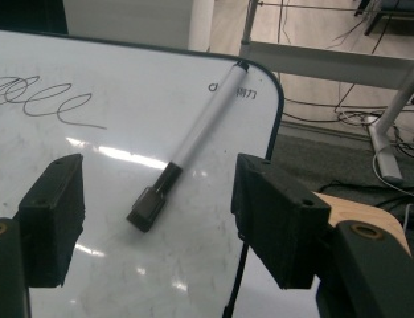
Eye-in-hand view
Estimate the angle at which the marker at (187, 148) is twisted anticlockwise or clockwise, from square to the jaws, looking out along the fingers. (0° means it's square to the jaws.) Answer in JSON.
{"direction": "clockwise", "degrees": 35}
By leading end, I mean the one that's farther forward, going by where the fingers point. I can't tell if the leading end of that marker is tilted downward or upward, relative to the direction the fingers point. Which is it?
Up
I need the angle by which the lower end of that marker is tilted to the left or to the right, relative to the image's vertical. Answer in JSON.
{"direction": "left", "degrees": 34}
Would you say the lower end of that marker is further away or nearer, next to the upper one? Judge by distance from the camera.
Nearer
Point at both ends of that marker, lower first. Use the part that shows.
(135, 226) and (244, 62)
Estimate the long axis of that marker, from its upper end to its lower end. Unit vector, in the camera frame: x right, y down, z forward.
x=-0.53, y=0.83, z=-0.17
